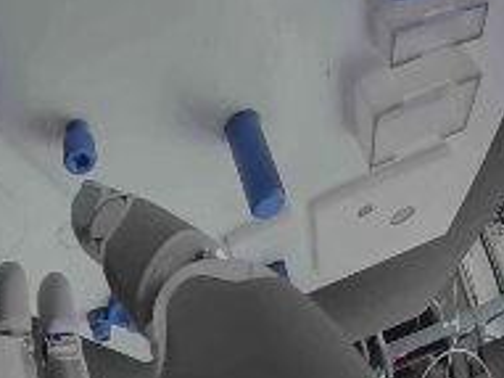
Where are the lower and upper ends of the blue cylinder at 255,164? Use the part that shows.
272,216 and 237,113
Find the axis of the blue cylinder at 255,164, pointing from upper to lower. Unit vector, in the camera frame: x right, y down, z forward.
(0.30, 0.79, -0.54)
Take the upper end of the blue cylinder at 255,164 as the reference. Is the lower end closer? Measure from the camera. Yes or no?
yes
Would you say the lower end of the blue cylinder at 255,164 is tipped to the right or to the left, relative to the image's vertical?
right
